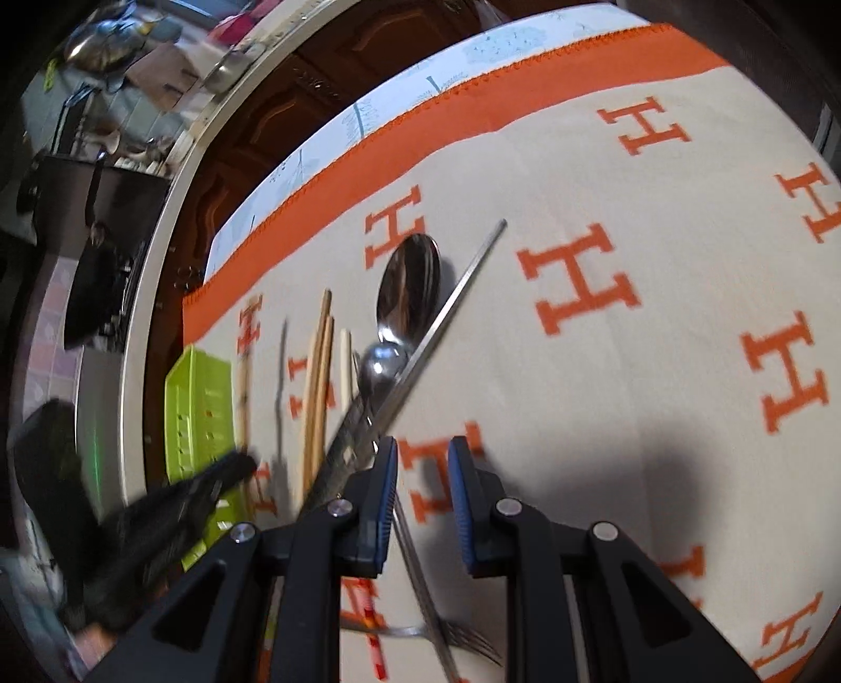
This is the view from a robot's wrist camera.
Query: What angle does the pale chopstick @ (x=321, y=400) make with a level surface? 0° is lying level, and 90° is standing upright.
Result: 0°
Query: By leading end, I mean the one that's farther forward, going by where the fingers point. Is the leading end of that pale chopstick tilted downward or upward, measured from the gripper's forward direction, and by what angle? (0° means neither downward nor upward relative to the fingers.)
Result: Up by 66°
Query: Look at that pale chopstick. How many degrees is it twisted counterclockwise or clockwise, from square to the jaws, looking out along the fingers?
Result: CW by 4°
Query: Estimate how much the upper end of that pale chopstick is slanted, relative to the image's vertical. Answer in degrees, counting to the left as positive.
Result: -5
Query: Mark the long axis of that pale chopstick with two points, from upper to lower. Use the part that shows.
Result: (x=330, y=316) and (x=316, y=485)
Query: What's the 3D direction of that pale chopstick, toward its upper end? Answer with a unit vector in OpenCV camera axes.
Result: x=0.07, y=-0.97, z=0.22
